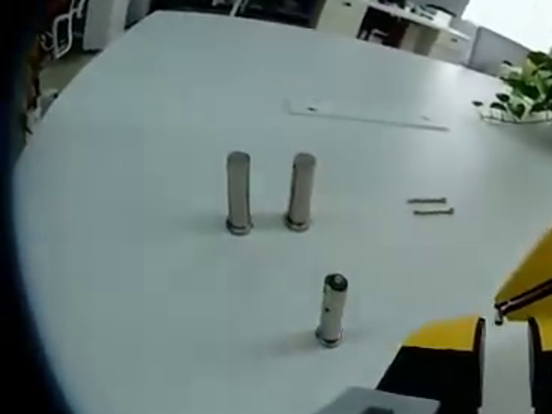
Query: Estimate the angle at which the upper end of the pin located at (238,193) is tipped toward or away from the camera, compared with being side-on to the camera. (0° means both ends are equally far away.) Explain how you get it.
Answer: Ends: upper (238,152); lower (240,234)
Axis, lower to upper (right, down, forward): [0.05, -0.76, -0.64]
Result: Toward by 39 degrees.
